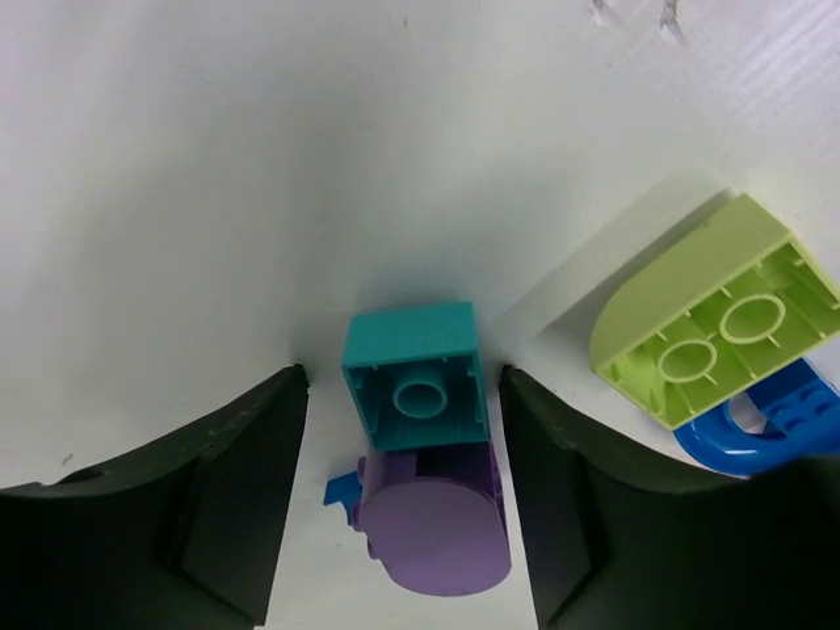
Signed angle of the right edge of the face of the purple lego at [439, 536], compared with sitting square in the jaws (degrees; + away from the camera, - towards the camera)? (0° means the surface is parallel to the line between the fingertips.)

-3

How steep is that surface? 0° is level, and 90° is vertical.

4 degrees

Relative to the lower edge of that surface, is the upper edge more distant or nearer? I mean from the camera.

Nearer

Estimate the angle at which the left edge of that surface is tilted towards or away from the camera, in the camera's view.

2 degrees away

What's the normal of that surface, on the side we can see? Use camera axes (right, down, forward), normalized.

(-0.05, 0.54, -0.84)

